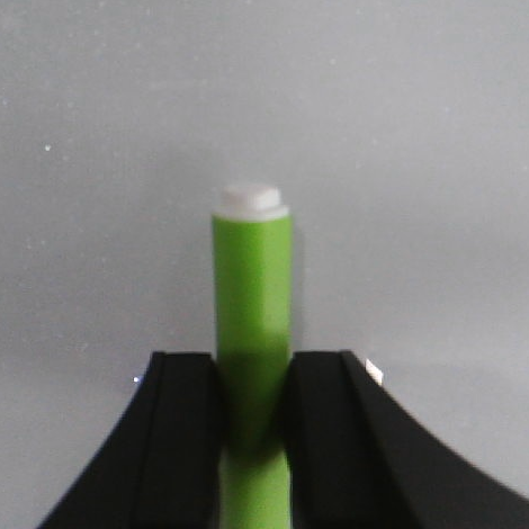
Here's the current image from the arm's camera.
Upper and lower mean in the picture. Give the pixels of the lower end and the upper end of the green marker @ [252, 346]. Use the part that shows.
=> [256, 528] and [249, 185]
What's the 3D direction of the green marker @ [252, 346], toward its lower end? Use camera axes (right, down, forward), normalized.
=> [0.01, 0.94, 0.34]
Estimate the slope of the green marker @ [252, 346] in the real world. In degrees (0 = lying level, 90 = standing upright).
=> 5°
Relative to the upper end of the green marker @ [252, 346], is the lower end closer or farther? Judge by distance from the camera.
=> Farther
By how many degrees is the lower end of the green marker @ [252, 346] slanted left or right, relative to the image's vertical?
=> Right by 1°
